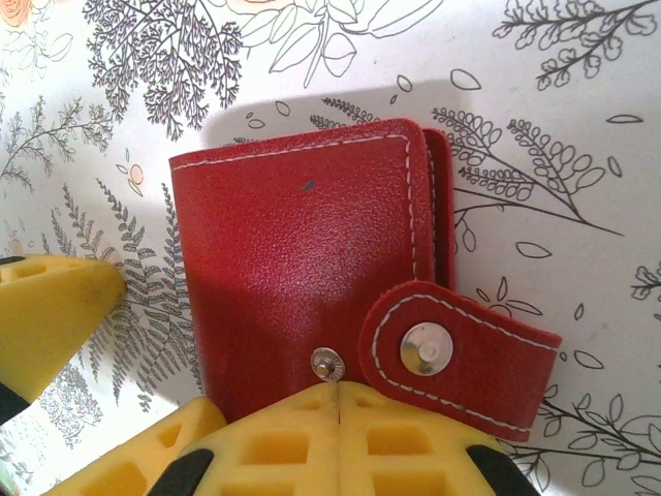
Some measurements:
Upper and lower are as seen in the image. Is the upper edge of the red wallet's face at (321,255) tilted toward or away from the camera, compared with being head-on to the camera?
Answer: toward
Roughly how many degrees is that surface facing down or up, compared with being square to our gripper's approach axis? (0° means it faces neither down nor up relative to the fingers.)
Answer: up by 14 degrees
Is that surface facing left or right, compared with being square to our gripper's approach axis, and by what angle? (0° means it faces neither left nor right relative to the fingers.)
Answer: left by 29 degrees
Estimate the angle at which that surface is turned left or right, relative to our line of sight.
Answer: left by 30 degrees
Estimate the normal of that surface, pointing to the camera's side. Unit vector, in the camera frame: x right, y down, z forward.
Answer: (-0.47, 0.17, -0.87)
